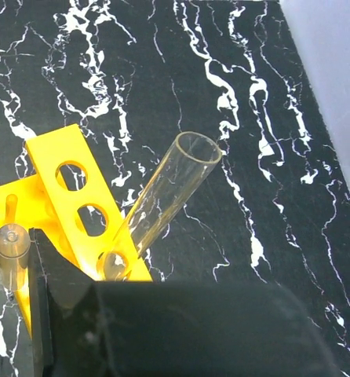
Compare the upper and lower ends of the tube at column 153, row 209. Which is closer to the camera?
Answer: The upper end.
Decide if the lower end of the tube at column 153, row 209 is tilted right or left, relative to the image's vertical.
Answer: Left.
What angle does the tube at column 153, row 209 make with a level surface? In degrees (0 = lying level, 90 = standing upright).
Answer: 72 degrees.
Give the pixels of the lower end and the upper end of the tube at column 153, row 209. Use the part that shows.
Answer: column 101, row 274 and column 208, row 137
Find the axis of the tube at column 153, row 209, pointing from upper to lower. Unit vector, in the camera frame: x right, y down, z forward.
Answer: [-0.44, 0.59, 0.67]
